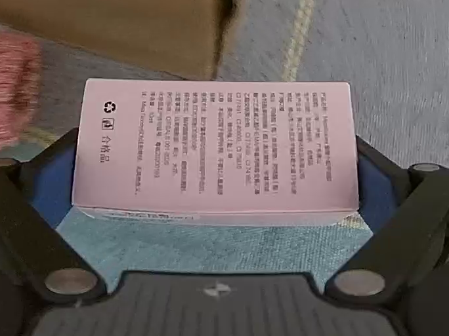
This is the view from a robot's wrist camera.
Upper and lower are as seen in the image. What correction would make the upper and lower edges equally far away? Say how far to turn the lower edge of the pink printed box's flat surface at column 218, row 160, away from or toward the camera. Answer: Turn it 10 degrees away from the camera
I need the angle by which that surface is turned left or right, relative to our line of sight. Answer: 1 degree left
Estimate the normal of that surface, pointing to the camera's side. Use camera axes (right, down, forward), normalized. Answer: [0.00, -0.16, -0.99]
